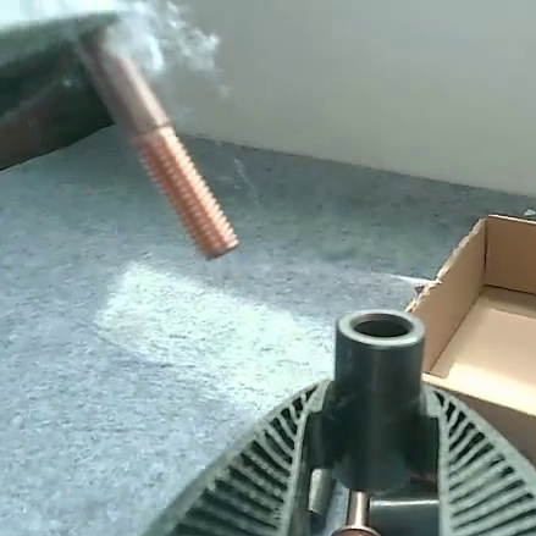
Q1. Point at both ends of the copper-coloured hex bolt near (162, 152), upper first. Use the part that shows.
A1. (91, 35) and (224, 253)

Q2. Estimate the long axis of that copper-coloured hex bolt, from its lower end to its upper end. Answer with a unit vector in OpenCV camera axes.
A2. x=-0.48, y=-0.85, z=-0.23

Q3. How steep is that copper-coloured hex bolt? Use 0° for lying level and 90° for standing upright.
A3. 67°

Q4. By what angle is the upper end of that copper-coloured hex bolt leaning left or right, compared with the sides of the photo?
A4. 31° left

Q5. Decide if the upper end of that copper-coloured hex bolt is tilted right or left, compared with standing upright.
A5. Left

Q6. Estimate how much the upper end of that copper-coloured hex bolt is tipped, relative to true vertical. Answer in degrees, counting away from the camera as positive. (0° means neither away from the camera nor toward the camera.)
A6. 18

